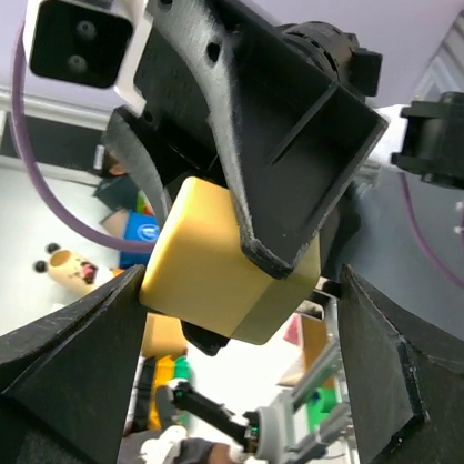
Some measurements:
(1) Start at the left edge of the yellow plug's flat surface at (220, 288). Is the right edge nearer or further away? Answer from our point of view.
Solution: Nearer
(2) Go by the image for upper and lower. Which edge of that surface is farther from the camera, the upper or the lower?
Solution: The lower edge
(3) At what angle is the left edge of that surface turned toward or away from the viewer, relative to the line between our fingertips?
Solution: 3° away from the viewer
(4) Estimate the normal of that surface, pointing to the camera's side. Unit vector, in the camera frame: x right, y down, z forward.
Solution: x=-0.11, y=0.56, z=-0.82
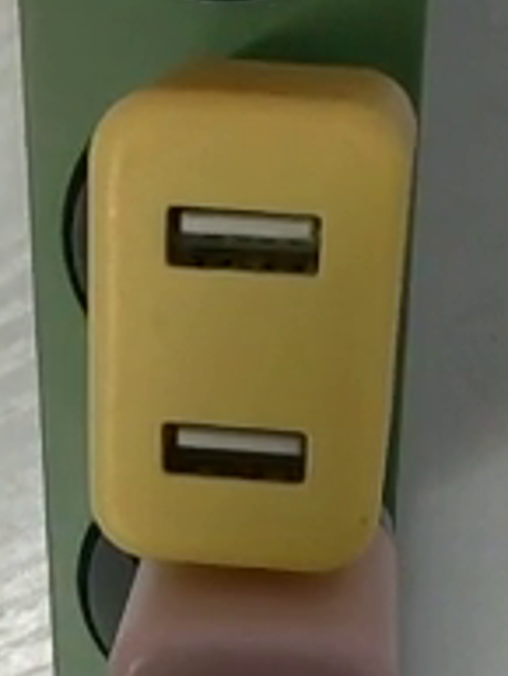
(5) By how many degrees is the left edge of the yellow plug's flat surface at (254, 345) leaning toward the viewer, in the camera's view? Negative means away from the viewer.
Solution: -4
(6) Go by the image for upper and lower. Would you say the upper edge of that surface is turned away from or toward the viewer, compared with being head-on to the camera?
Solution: Toward the viewer
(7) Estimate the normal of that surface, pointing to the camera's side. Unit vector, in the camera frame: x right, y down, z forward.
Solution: x=-0.07, y=0.23, z=-0.97
